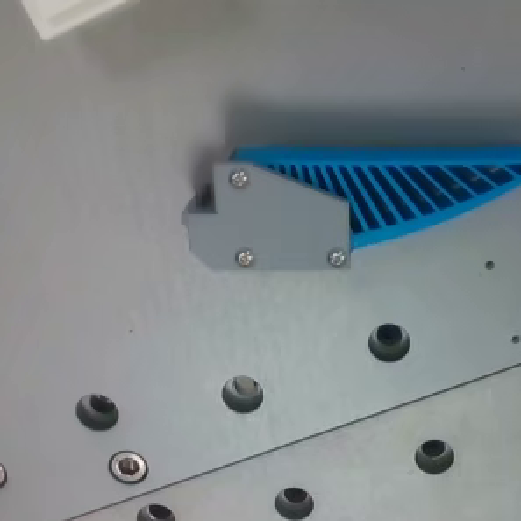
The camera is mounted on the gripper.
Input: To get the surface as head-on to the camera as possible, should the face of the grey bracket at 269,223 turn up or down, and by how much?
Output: Turn it up by 14°.
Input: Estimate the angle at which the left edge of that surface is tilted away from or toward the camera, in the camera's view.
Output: Away from the camera by 4°.
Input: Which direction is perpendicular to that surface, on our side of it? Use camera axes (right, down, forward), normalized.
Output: [-0.08, 0.27, -0.96]
